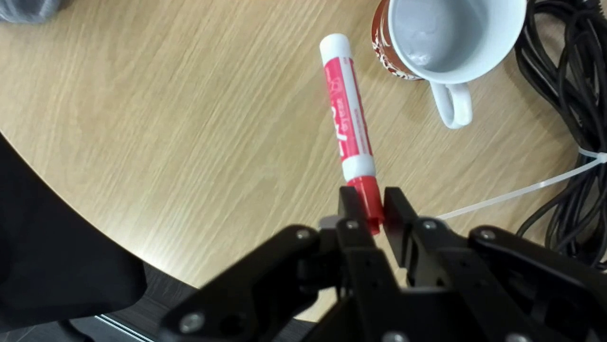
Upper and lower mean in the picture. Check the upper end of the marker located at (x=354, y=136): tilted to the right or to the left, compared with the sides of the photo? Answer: Left.
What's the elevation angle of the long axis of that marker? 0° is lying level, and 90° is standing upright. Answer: 35°.
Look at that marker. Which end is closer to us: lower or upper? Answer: Lower.
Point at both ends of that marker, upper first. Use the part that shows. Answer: (x=332, y=34) and (x=375, y=234)
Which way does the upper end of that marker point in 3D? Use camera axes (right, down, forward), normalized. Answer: (-0.13, -0.92, 0.37)
